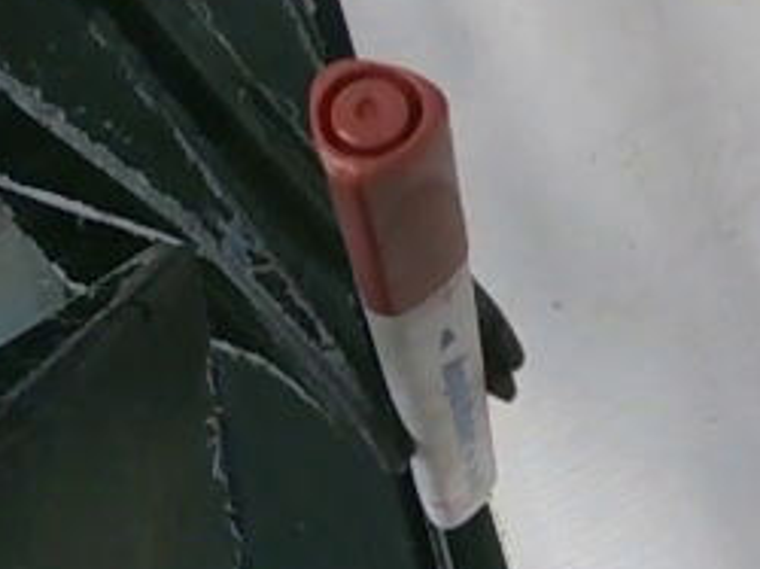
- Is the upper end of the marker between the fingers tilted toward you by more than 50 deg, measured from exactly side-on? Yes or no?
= yes
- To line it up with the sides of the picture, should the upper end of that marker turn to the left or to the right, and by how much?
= turn it 13 deg right
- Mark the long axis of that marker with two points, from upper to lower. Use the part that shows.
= (363, 56) and (470, 523)
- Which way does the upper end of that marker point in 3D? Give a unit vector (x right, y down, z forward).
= [-0.13, -0.48, -0.87]
